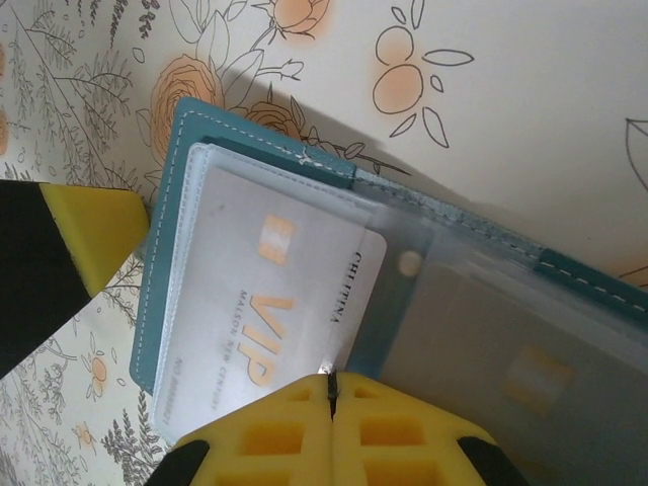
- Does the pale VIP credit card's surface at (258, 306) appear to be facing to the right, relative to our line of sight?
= No
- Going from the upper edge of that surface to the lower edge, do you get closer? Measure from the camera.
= No
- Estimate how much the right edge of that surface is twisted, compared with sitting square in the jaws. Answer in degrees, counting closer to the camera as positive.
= 28
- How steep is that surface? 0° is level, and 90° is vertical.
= 6°
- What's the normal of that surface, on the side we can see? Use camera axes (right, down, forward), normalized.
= x=-0.48, y=0.11, z=-0.87
